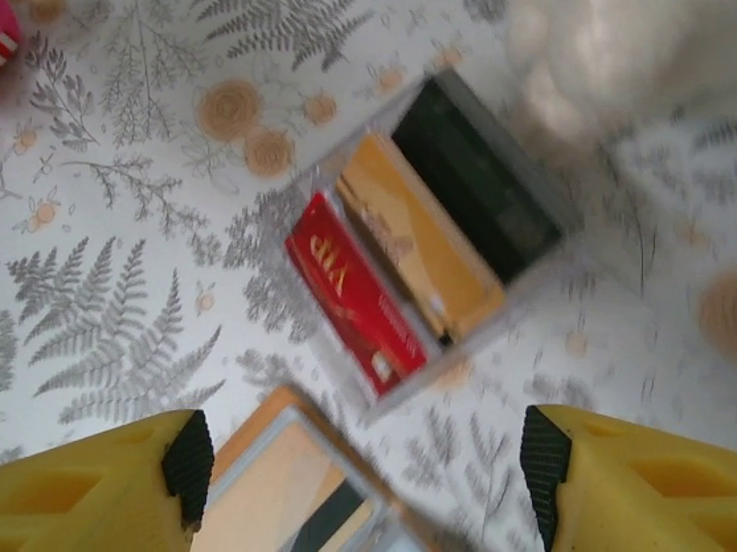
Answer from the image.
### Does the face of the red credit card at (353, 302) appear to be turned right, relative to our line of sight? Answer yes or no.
no

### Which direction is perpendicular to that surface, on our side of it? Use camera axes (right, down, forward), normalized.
x=-0.68, y=0.23, z=-0.69

